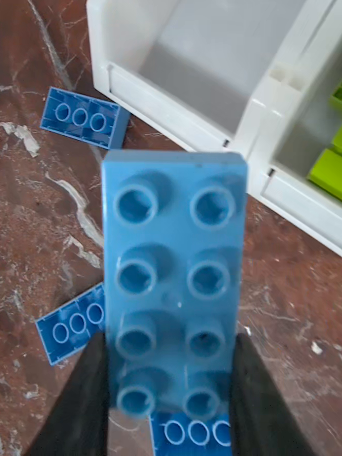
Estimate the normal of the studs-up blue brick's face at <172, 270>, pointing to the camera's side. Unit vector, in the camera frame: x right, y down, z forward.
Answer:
[-0.04, 0.39, -0.92]
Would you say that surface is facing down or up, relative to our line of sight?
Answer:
Down.
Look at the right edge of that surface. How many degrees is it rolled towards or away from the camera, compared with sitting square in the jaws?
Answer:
4° towards.
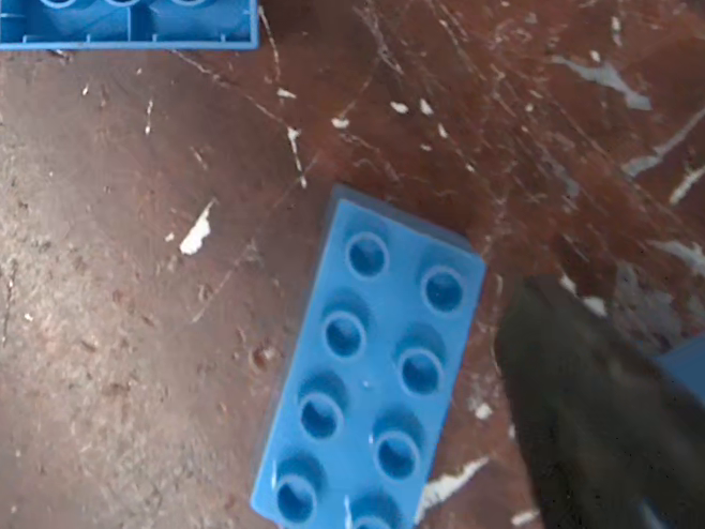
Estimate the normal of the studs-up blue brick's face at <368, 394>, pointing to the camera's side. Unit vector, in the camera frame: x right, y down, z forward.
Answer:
[0.07, 0.25, -0.96]
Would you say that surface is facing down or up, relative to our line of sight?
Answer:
Down.
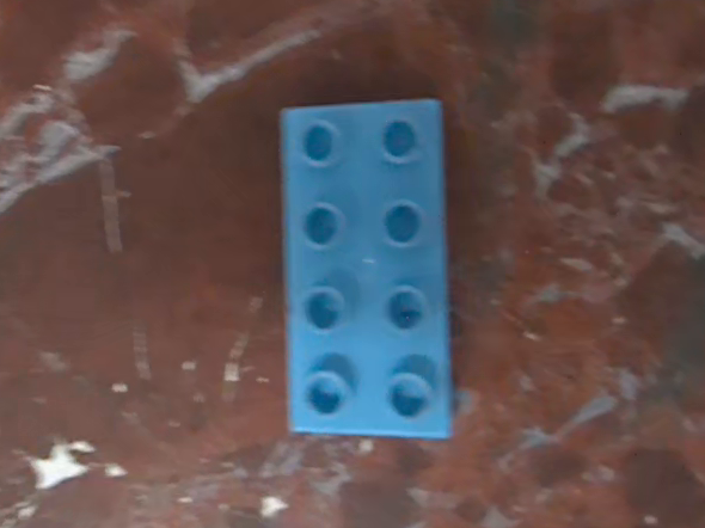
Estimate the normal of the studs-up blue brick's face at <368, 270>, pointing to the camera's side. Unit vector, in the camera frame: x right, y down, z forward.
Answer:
[-0.09, 0.02, -1.00]
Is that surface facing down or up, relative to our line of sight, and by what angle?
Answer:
2° down.
